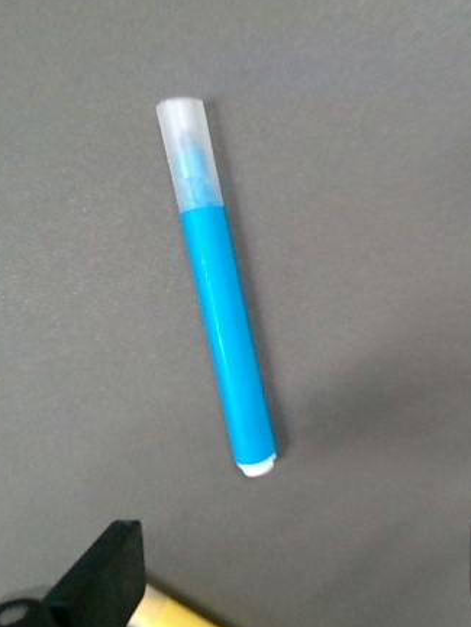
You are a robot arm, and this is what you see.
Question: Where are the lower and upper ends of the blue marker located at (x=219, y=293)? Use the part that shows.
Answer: (x=257, y=475) and (x=178, y=97)

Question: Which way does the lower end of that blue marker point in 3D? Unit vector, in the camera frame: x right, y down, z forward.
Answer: [0.19, 0.97, 0.11]

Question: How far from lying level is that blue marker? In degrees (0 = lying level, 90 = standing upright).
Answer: 1 degree

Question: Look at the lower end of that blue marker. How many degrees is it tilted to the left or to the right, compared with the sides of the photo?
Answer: Right by 12 degrees

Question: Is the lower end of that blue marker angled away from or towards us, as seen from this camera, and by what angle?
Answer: Away by 5 degrees

